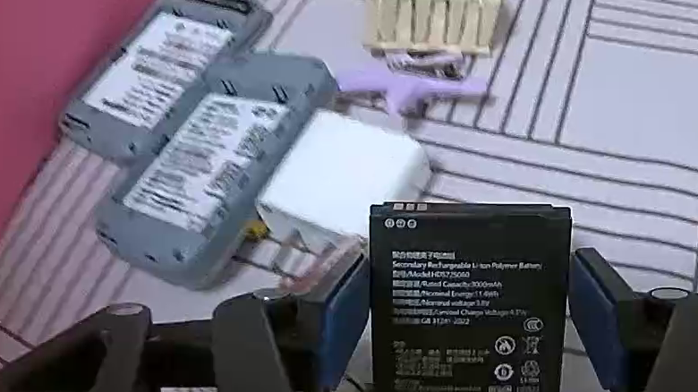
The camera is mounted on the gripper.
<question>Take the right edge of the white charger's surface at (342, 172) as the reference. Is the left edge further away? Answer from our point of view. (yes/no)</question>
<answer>yes</answer>
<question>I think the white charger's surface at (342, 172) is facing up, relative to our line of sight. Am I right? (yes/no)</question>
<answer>yes</answer>
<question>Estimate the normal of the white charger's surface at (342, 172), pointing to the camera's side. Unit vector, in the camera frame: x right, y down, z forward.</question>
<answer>(-0.20, -0.56, -0.80)</answer>
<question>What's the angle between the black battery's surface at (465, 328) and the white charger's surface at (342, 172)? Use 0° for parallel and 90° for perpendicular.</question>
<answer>44°</answer>
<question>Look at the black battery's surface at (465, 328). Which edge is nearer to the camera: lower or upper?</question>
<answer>the upper edge</answer>
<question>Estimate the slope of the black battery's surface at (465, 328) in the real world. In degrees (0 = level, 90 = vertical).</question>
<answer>44°</answer>
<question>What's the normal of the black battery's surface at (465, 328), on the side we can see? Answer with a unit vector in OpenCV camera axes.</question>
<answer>(-0.17, 0.16, -0.97)</answer>
